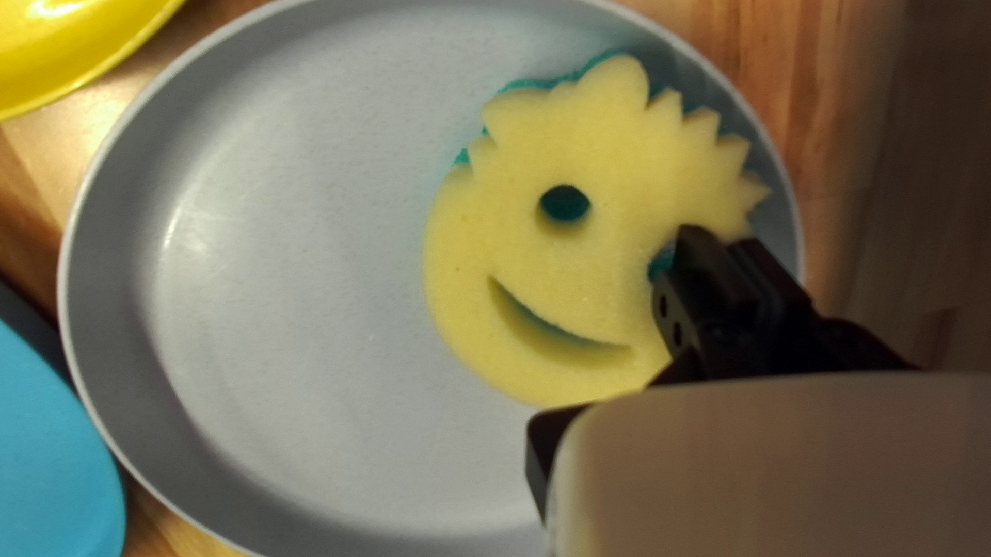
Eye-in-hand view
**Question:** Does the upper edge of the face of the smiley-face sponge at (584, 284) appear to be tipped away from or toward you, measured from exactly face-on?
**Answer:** Toward me.

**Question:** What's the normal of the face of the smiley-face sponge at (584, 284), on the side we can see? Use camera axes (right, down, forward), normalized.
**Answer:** [-0.11, 0.34, -0.93]

